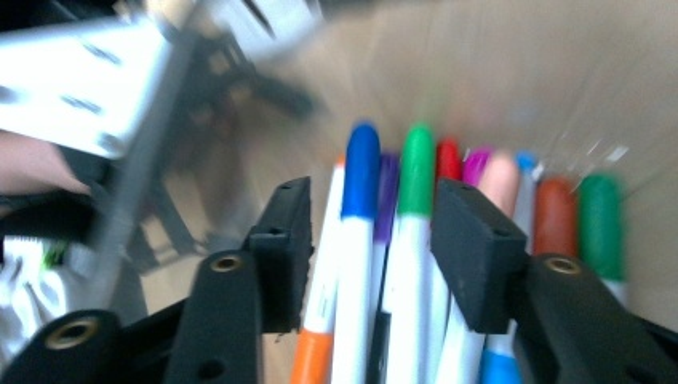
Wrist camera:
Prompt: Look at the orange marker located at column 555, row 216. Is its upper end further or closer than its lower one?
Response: Further.

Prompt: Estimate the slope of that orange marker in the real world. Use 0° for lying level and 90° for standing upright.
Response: 3 deg.

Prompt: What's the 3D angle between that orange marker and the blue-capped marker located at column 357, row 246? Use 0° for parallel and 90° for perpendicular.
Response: 5 deg.

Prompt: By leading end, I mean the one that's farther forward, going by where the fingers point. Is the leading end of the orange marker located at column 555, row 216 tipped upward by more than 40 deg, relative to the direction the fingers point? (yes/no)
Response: Yes.

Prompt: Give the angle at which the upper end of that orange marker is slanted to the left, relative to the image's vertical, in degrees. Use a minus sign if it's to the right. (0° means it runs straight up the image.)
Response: 0

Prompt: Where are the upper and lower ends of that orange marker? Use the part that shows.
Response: column 555, row 178 and column 555, row 255

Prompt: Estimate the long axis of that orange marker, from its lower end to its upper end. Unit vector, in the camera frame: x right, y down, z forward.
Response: x=0.16, y=-0.95, z=0.26

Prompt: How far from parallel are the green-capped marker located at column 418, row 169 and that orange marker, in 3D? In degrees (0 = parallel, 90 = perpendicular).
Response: 2 deg.

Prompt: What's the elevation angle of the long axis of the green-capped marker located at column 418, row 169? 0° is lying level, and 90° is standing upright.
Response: 2 deg.

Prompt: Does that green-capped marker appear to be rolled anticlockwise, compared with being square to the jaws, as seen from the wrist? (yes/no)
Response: No.

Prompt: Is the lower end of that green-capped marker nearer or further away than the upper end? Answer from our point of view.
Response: Nearer.

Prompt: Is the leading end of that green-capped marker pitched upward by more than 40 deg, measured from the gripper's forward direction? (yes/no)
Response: Yes.

